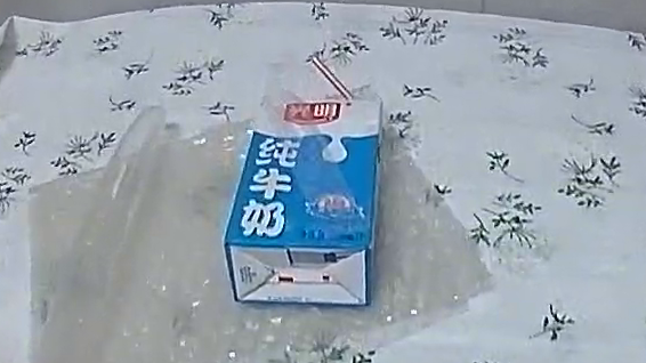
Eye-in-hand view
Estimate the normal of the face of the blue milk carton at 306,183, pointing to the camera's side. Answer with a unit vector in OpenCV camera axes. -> (-0.04, -0.75, -0.66)
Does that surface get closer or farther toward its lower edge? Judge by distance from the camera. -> Closer
